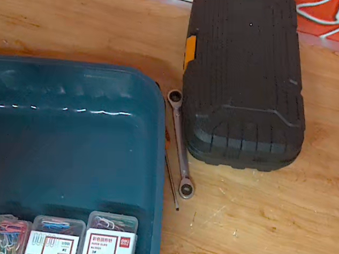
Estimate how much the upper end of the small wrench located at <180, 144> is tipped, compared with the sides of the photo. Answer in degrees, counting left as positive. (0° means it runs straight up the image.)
7
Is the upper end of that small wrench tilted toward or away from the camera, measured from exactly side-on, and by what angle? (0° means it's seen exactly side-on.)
24° away
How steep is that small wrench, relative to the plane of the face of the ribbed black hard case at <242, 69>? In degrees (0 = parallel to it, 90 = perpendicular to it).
2°
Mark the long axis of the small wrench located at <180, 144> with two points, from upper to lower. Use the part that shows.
<173, 89> and <187, 199>
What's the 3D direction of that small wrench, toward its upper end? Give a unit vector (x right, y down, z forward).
x=-0.11, y=-0.89, z=0.44
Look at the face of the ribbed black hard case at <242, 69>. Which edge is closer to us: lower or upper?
lower
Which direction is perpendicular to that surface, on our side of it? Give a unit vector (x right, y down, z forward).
x=0.03, y=-0.47, z=-0.88
